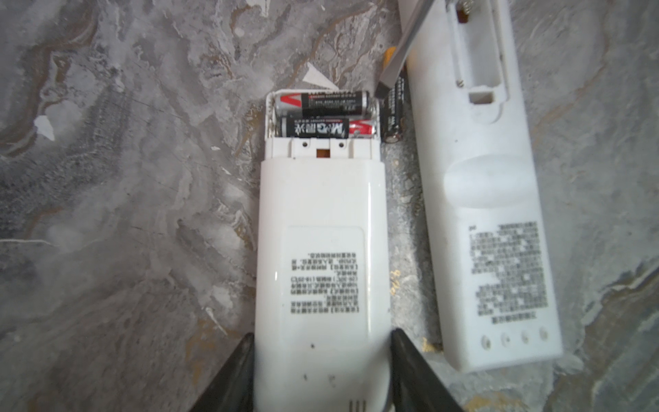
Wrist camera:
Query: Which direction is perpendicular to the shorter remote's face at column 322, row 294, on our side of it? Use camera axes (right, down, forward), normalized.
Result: x=0.06, y=-0.16, z=-0.98
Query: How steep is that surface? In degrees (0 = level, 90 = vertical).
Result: 3 degrees
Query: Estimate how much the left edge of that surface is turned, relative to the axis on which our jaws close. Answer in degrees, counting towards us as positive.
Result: 1
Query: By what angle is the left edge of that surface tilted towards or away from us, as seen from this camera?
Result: towards us by 2 degrees
